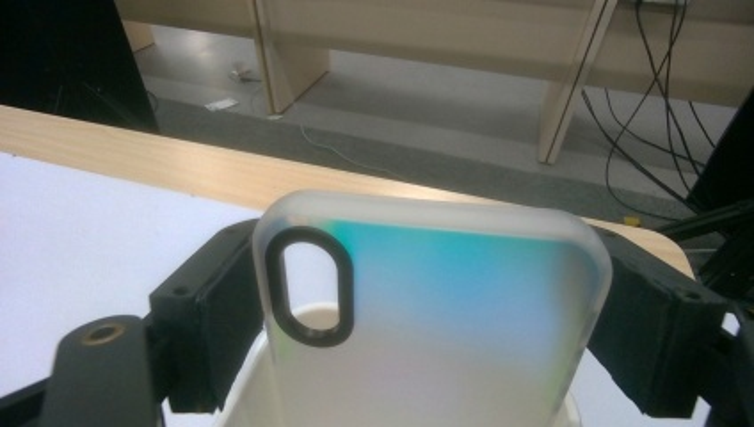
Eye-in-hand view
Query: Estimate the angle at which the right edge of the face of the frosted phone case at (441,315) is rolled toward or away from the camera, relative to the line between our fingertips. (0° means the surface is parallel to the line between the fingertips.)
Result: toward by 5 degrees
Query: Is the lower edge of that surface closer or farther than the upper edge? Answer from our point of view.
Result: farther
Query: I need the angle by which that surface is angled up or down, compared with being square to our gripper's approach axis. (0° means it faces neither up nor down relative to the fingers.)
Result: down by 8 degrees
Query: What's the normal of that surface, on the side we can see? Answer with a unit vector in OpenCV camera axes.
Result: [-0.09, 0.44, -0.90]
